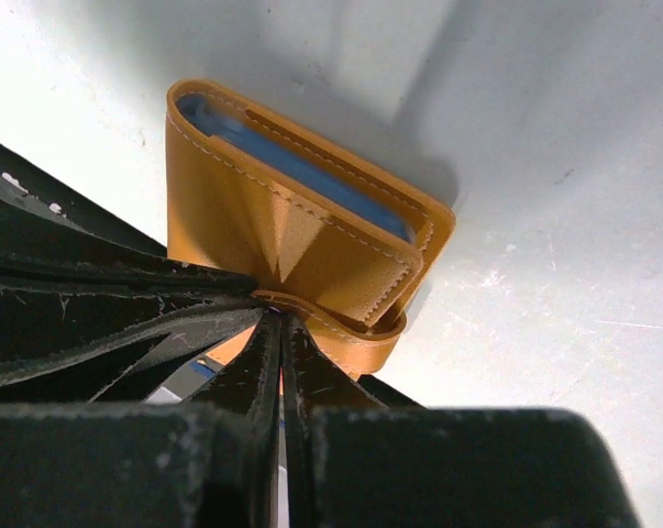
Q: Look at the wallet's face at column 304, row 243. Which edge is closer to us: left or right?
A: Right.
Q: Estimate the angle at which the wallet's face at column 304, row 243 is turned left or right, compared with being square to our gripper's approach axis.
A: 26 deg left.
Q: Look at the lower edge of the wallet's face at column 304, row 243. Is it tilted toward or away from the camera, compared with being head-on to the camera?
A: Away.
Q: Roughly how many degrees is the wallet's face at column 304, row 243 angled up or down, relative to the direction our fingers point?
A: 3 deg up.
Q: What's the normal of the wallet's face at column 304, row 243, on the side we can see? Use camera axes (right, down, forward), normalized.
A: [-0.37, 0.66, -0.65]
